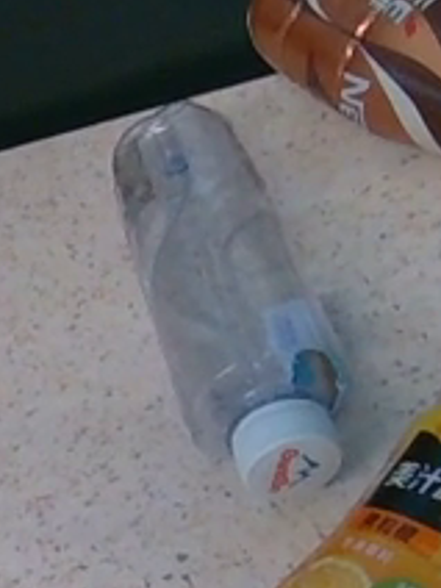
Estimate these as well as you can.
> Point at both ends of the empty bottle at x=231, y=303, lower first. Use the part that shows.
x=299, y=493 and x=160, y=109
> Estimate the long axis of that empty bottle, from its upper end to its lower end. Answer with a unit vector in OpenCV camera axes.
x=0.27, y=0.72, z=-0.64
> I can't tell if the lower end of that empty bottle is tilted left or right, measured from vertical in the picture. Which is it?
Right
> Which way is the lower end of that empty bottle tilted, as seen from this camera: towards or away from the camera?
Towards
